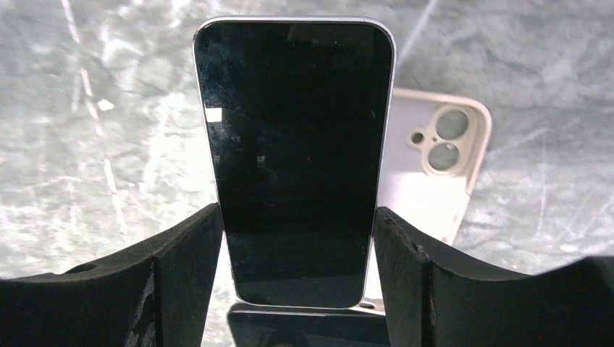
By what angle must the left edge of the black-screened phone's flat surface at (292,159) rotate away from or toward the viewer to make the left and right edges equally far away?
turn it toward the viewer by 5 deg

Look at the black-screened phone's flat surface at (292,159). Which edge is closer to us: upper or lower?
the upper edge

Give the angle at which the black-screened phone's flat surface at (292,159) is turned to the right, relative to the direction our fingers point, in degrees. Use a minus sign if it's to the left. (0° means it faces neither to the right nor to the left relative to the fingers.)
-1

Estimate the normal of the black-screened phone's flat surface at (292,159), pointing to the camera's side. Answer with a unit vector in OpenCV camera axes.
x=-0.04, y=0.50, z=-0.87

